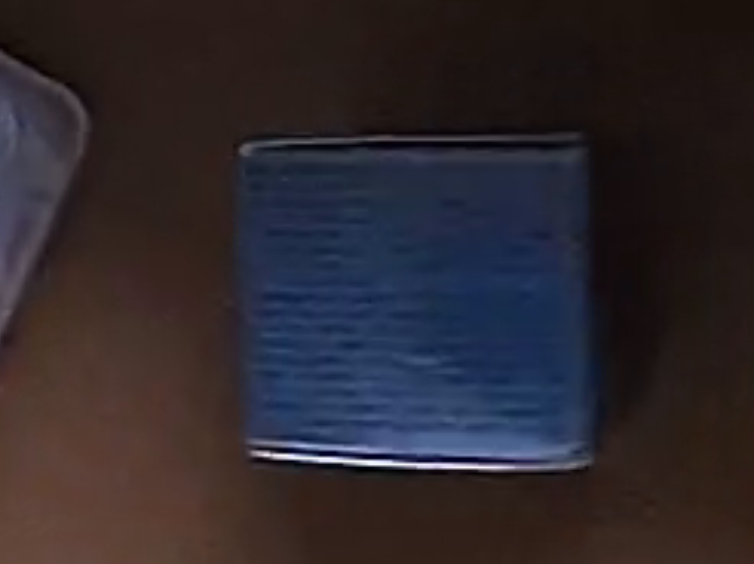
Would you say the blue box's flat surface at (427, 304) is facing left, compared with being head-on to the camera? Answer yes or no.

Yes

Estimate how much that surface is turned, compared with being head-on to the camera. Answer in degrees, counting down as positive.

3

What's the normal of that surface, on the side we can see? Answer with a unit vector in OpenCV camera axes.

x=-0.30, y=0.04, z=-0.95

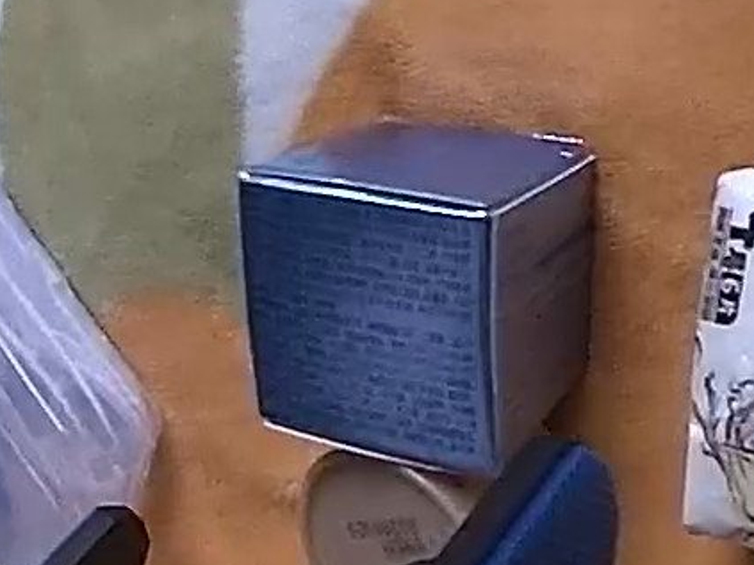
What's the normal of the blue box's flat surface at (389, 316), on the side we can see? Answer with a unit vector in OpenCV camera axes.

x=-0.51, y=0.26, z=-0.82

